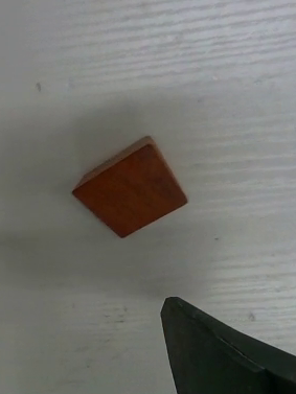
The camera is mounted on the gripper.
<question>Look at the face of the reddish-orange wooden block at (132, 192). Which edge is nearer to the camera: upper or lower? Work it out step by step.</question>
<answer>Normal (right, down, forward): x=0.33, y=0.74, z=-0.59
Result: Upper</answer>
